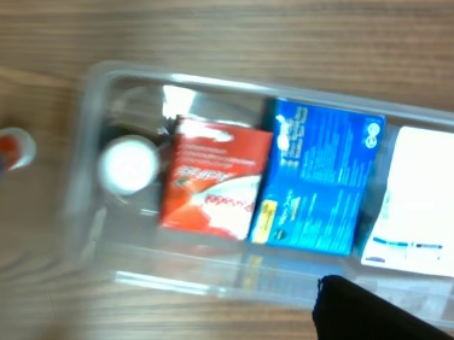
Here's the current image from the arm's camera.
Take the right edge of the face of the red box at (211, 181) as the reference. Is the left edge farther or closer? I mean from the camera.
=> closer
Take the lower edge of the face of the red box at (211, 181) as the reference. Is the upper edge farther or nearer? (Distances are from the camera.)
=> nearer
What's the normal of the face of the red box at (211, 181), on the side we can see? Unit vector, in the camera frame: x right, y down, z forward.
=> x=0.26, y=0.24, z=-0.93
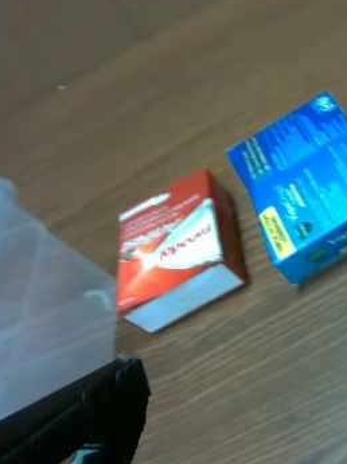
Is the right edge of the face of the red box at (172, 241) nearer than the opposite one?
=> yes
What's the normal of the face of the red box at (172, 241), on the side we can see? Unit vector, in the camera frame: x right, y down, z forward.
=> x=-0.59, y=-0.54, z=-0.60
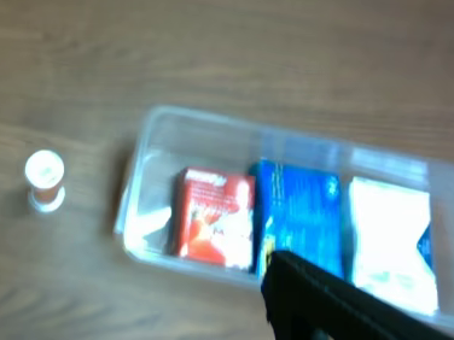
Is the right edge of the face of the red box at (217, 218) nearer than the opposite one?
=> no
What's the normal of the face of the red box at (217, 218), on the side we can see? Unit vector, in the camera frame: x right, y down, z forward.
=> x=0.41, y=-0.20, z=-0.89
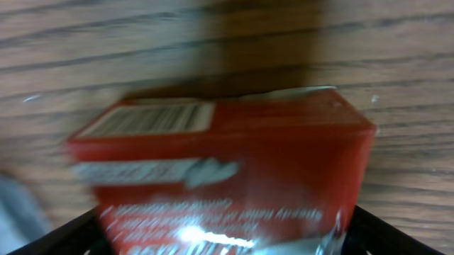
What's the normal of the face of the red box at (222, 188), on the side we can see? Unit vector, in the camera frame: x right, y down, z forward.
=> x=-0.04, y=0.42, z=-0.91
